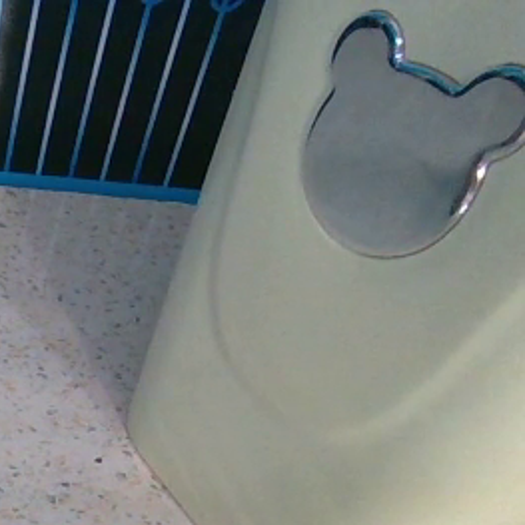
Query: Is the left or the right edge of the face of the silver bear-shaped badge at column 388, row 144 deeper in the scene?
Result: left
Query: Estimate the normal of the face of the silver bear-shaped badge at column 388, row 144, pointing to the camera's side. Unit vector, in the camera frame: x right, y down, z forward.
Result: x=-0.72, y=0.08, z=-0.69
